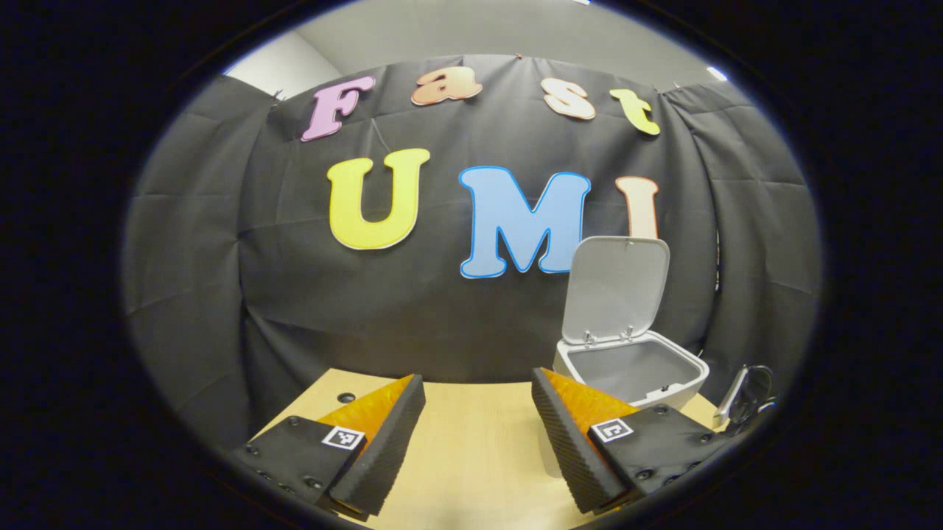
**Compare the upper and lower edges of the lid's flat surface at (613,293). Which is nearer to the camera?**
upper

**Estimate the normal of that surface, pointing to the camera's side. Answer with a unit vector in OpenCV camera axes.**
x=0.00, y=0.18, z=-0.98

